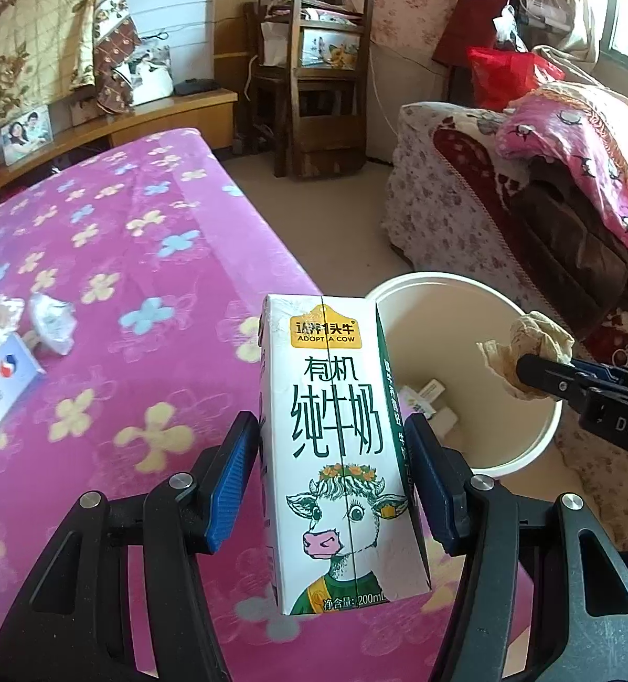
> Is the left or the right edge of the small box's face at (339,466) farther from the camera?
the right edge
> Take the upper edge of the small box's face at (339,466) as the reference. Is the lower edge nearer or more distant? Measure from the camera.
nearer
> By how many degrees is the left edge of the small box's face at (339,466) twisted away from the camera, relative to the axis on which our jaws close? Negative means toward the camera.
-8
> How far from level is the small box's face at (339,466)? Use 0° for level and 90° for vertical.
6 degrees
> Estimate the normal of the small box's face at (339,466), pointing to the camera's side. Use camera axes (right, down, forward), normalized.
(0.10, -0.53, -0.84)
